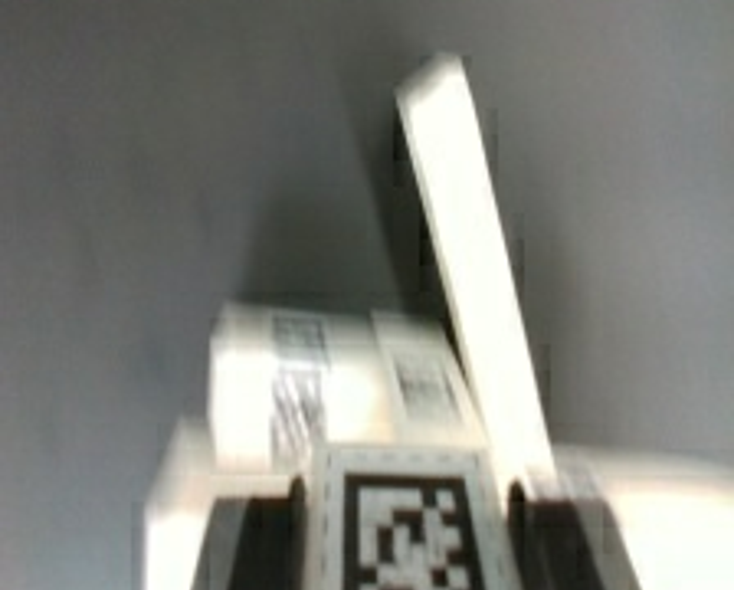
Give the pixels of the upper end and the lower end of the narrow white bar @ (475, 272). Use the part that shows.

(420, 70) and (533, 486)

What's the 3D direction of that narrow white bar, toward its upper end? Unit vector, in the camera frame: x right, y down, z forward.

x=-0.46, y=-0.84, z=-0.29

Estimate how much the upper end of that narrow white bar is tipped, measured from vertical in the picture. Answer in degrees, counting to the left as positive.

15

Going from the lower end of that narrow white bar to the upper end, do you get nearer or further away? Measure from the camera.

nearer

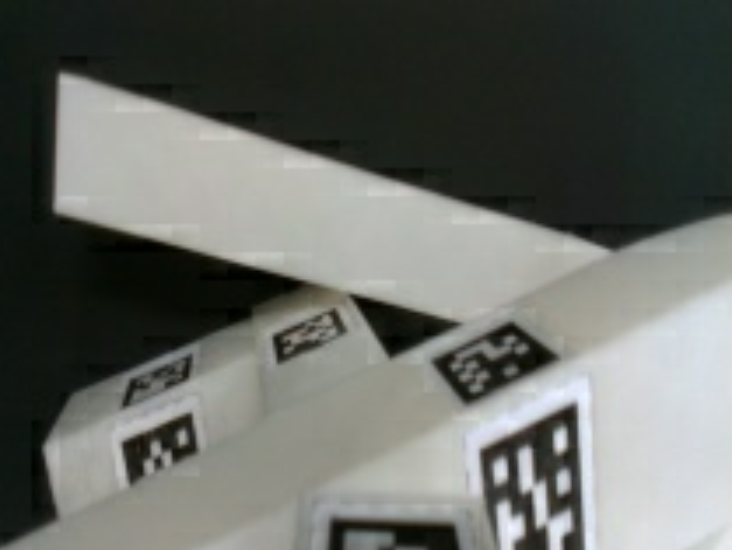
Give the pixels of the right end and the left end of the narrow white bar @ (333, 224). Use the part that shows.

(599, 294) and (56, 149)

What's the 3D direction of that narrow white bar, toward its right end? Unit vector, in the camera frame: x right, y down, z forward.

x=0.94, y=0.13, z=0.31

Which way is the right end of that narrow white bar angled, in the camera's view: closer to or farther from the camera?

farther from the camera

